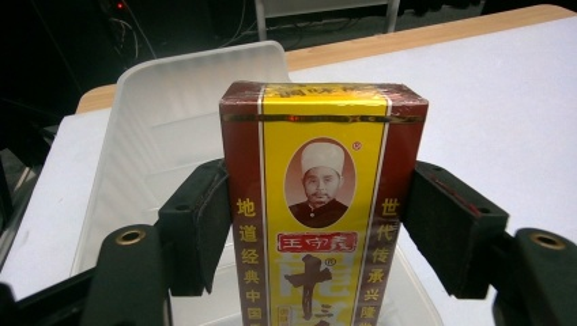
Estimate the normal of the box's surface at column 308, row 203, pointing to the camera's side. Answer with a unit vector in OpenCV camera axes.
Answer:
(0.01, 0.38, -0.93)
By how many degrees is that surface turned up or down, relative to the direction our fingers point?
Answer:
4° down
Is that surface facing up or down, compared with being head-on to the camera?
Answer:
Down
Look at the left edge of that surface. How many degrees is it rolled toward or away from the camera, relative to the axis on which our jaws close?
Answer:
1° toward
